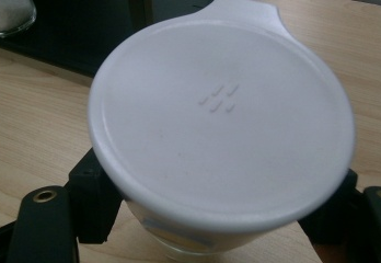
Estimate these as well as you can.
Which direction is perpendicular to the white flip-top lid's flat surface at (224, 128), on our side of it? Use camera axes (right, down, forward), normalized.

[0.07, -0.47, -0.88]

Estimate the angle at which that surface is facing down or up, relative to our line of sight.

up by 29°

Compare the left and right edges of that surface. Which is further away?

right

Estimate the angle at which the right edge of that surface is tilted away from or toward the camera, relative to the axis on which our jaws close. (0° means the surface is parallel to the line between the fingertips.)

away by 1°

